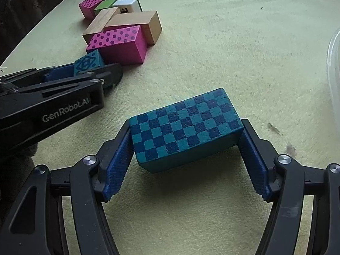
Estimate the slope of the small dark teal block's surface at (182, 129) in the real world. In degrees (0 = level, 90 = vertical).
3°

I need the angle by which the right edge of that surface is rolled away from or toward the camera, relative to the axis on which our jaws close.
6° toward

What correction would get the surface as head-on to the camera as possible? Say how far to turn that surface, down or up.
turn it 23° down

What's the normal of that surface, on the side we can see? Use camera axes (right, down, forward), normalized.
[-0.19, -0.39, -0.90]

